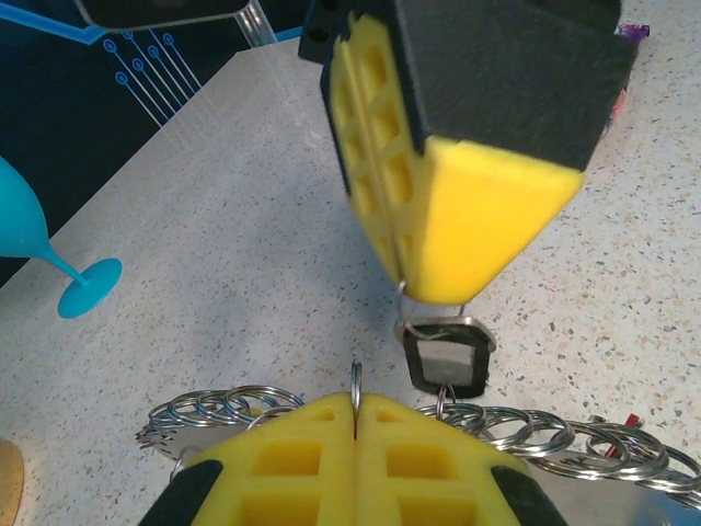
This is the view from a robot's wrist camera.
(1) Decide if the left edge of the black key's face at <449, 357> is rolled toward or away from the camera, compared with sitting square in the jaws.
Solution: Away.
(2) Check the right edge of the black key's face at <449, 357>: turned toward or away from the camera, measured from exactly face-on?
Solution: Toward.
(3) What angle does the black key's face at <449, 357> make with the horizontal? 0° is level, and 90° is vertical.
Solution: 86 deg.
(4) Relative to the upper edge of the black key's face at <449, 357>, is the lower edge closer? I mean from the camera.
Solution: No.
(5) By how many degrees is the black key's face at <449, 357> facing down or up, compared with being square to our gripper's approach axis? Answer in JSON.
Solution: {"direction": "down", "degrees": 21}
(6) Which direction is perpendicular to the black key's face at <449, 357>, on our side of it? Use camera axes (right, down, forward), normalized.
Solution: [-0.25, 0.73, -0.64]
